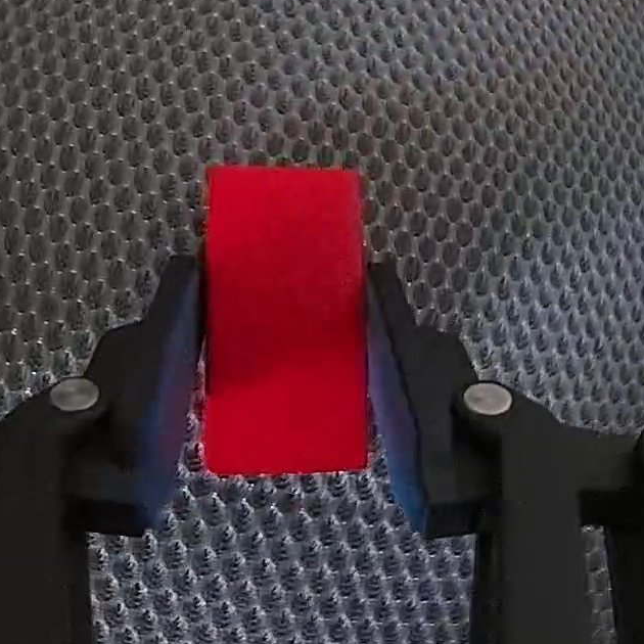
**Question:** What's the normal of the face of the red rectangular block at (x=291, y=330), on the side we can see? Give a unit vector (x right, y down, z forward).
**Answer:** (0.10, -0.01, -0.99)

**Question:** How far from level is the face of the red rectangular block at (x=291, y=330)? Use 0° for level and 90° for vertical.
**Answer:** 9 degrees

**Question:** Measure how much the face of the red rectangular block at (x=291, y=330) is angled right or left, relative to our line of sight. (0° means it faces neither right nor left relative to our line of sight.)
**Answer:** 3 degrees right

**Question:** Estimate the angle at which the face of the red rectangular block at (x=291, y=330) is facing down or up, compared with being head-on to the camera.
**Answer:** 0 degrees

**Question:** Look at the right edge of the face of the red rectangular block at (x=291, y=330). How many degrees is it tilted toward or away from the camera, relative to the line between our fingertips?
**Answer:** 1 degree away from the camera

